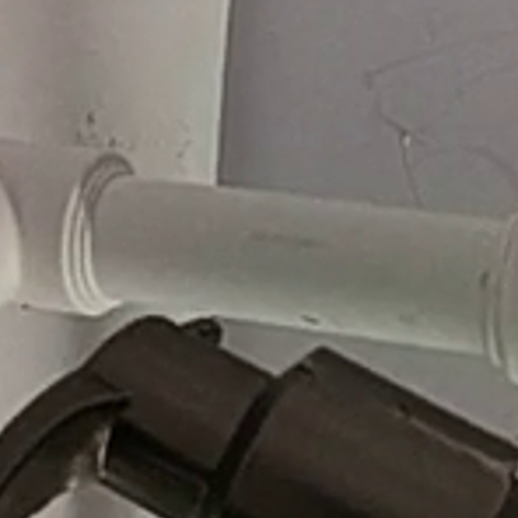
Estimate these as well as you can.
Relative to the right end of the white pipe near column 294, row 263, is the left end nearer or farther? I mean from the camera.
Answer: Farther
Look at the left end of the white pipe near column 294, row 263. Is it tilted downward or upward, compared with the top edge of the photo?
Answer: Up
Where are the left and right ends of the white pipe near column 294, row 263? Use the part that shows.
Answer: column 92, row 233 and column 496, row 292
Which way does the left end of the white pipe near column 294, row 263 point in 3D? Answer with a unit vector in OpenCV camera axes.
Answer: [-0.93, -0.14, 0.35]
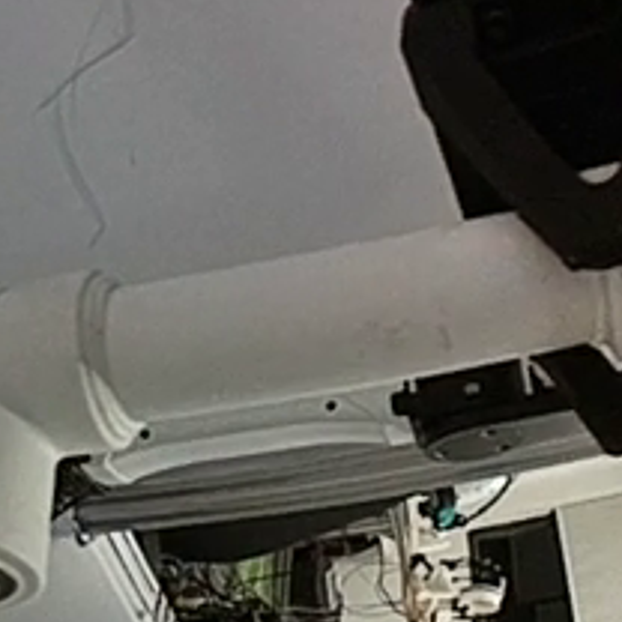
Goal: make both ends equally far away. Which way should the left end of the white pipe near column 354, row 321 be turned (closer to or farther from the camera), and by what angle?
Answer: Turn it 6° closer to the camera
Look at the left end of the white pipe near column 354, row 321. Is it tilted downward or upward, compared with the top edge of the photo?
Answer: Down
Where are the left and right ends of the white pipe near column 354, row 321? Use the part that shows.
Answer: column 108, row 366 and column 599, row 266
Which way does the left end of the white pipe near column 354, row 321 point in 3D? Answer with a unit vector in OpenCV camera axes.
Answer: [-0.97, 0.19, 0.13]
